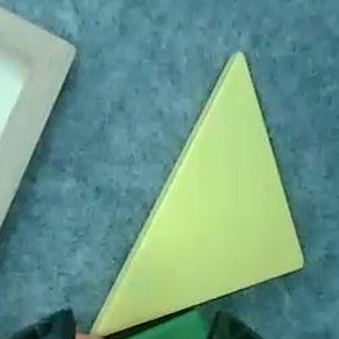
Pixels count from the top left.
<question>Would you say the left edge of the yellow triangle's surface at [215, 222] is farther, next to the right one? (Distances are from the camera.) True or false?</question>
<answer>False.</answer>
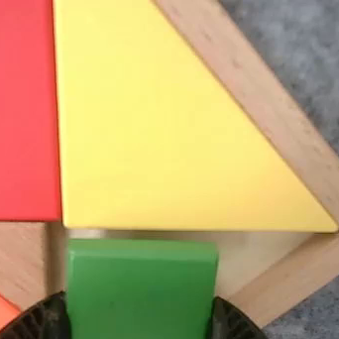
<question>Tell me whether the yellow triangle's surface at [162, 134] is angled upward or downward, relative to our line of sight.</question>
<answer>Down.</answer>
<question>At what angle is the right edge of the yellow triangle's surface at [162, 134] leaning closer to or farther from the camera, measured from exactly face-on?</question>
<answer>Farther by 7 degrees.</answer>
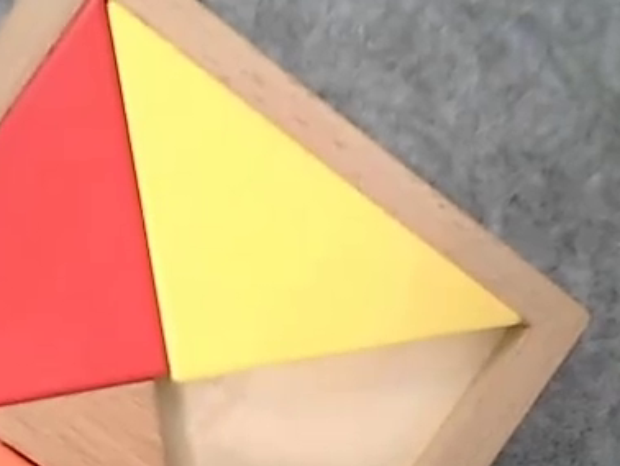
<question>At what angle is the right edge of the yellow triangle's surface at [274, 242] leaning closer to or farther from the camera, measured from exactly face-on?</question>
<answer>Farther by 13 degrees.</answer>
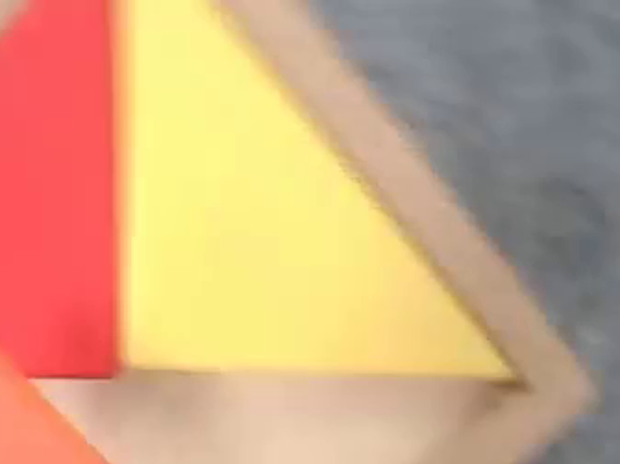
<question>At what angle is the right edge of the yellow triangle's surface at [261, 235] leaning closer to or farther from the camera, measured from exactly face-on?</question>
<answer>Farther by 20 degrees.</answer>
